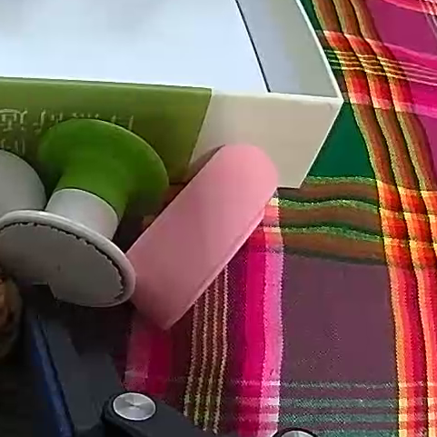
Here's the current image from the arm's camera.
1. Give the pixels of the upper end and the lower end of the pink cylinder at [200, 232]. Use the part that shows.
[257, 146] and [138, 314]
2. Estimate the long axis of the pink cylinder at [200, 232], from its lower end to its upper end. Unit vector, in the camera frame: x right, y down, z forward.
[0.50, -0.69, 0.52]
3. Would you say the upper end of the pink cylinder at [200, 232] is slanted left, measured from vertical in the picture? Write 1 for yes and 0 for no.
0
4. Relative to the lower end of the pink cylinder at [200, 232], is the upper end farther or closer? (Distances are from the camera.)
Farther.
